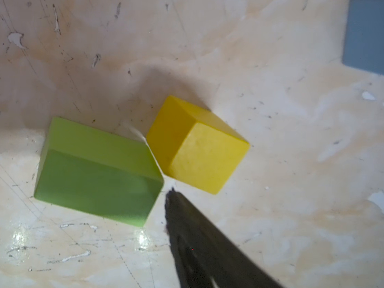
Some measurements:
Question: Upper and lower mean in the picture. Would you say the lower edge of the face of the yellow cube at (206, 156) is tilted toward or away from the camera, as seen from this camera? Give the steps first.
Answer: Normal (right, down, forward): [0.39, 0.52, -0.76]
Result: away

